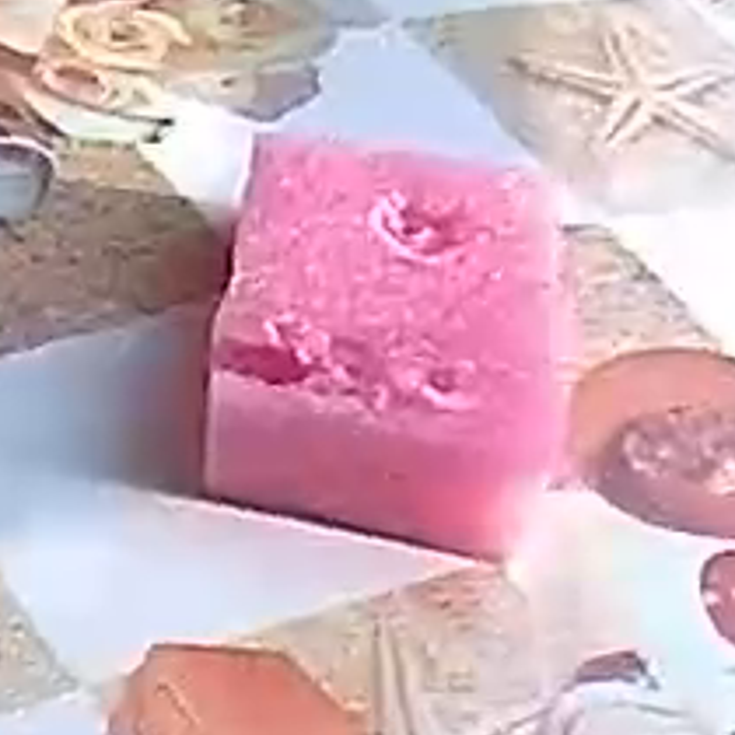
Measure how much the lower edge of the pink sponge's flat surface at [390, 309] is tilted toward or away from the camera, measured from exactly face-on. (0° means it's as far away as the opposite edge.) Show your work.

Normal (right, down, forward): x=0.09, y=-0.73, z=-0.67
Result: 49 degrees toward

